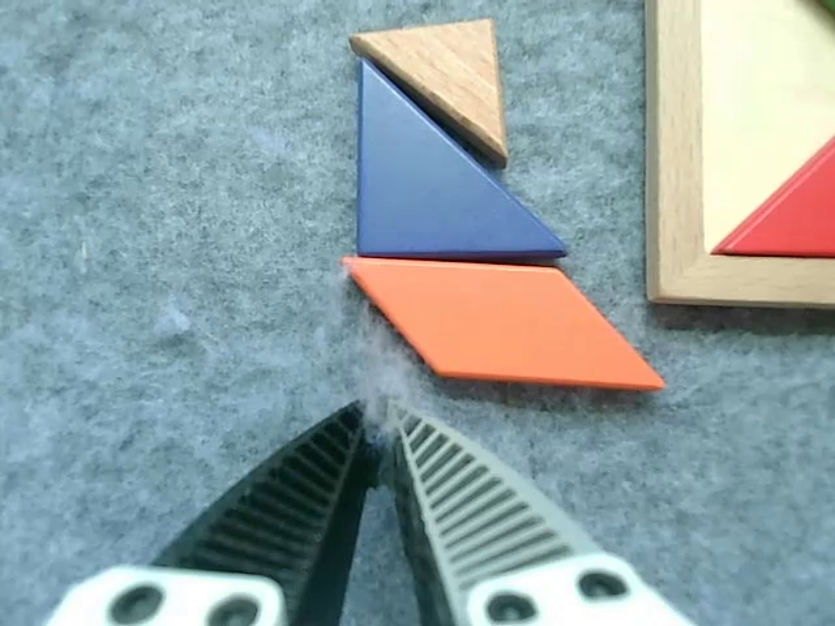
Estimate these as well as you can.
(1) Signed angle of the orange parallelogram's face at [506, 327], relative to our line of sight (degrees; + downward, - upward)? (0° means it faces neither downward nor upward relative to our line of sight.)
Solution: -6
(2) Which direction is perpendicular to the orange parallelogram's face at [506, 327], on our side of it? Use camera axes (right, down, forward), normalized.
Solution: [-0.05, -0.14, -0.99]
